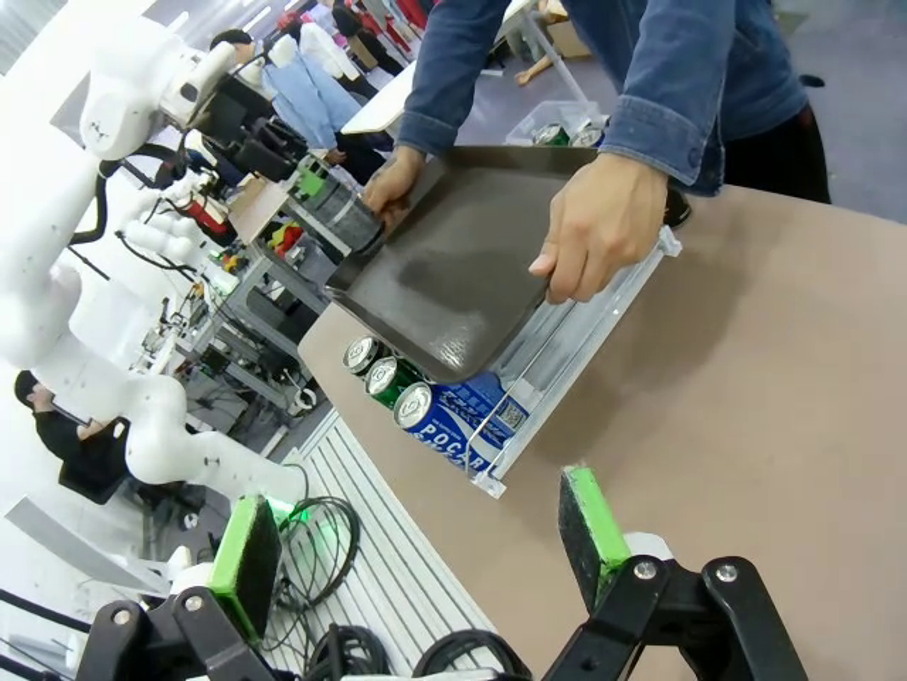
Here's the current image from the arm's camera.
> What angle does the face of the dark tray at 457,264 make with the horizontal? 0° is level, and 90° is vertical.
3°
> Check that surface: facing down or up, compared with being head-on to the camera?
up
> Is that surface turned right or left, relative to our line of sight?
left
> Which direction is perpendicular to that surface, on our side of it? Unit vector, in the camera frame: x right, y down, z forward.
x=-0.60, y=-0.52, z=-0.61
